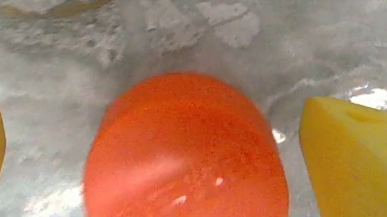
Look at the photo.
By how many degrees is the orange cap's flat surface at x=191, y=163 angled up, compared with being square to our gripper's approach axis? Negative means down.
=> 23
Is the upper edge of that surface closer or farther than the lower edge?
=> closer
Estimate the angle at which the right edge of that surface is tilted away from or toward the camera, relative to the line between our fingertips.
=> toward by 3°
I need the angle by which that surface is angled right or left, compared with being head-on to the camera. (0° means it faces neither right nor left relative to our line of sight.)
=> right by 3°
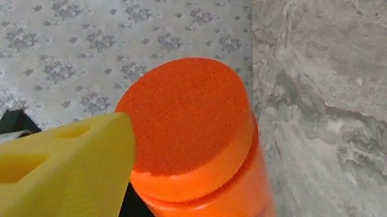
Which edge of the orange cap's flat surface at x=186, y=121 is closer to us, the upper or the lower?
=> lower
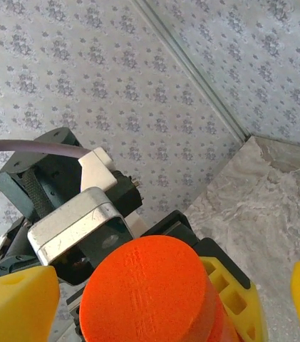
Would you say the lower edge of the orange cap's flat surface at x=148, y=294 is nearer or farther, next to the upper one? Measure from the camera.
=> nearer
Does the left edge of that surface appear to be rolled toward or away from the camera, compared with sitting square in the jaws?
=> away
